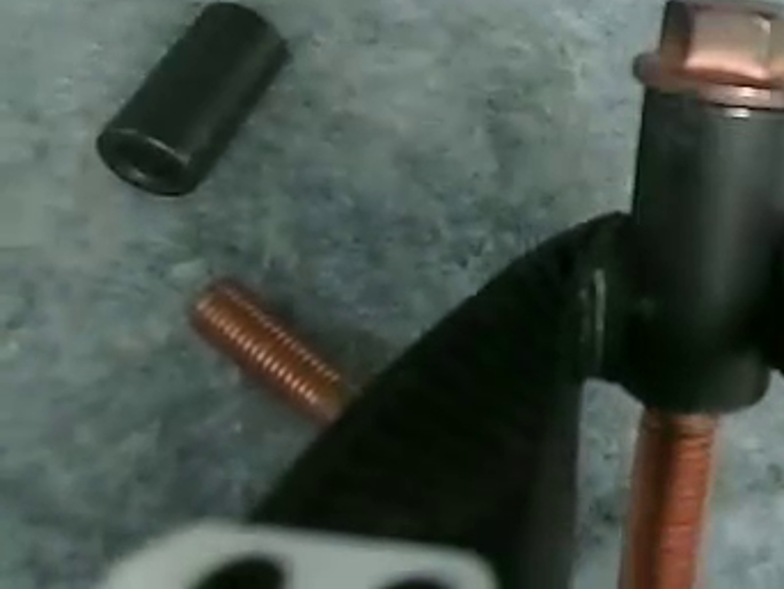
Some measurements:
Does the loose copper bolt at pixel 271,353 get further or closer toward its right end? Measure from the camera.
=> closer
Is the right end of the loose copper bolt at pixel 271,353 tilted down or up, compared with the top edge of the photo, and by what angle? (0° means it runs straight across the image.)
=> 40° down
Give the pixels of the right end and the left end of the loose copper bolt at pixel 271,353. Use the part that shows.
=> 341,411 and 200,294
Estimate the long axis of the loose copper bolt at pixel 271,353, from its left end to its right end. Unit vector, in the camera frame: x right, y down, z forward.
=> x=0.75, y=0.64, z=-0.17
